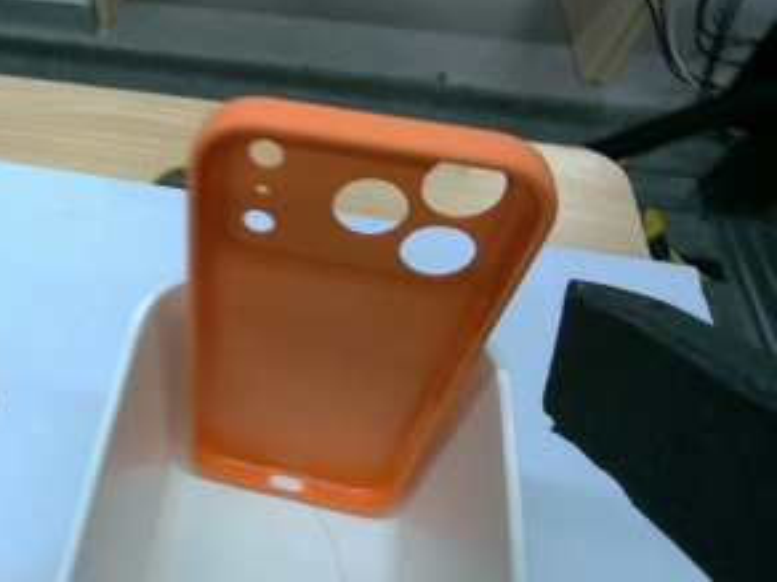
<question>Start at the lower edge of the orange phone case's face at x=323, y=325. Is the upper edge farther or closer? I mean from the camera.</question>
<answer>closer</answer>
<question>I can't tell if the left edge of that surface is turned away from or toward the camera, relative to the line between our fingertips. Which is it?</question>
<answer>away from the camera</answer>
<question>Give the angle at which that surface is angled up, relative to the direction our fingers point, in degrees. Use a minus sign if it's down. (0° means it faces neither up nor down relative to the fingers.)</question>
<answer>-25</answer>
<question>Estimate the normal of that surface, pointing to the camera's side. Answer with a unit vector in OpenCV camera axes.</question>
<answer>(-0.02, 0.70, -0.72)</answer>
